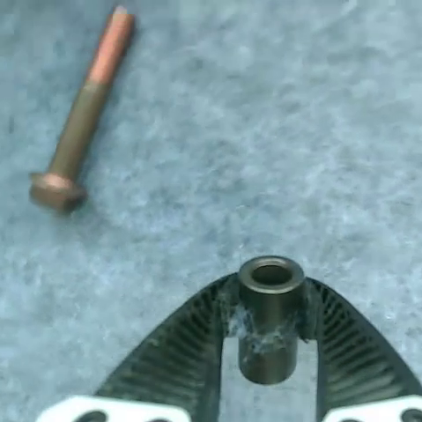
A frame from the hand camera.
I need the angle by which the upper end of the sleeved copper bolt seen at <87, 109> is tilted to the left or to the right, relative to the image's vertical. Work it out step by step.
Ends: upper <126, 9>; lower <49, 208>
Result: right by 21 degrees

